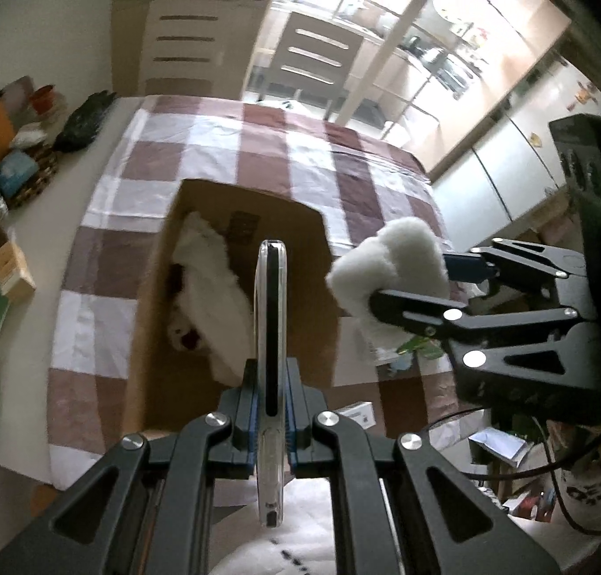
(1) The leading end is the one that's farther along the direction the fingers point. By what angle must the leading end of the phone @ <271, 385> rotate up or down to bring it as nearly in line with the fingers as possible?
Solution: Turn it down by 72°.
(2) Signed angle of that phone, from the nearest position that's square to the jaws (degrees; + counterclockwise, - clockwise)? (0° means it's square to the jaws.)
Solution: 1
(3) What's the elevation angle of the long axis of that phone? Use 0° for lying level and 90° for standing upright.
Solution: 16°.
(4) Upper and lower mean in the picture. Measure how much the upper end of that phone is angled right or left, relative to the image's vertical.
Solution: 0°.
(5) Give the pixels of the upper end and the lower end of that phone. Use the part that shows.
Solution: <271, 240> and <272, 527>
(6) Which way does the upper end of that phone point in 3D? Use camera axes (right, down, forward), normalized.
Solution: x=-0.01, y=-1.00, z=0.08
